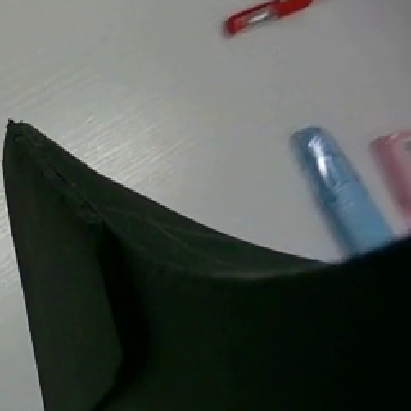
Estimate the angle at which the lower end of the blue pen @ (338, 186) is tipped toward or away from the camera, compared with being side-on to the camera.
1 degree toward.
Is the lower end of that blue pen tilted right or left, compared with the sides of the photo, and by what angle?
30 degrees right.
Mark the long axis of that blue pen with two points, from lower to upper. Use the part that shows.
(374, 249) and (305, 128)
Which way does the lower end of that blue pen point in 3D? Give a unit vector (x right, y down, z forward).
(0.37, 0.93, -0.04)
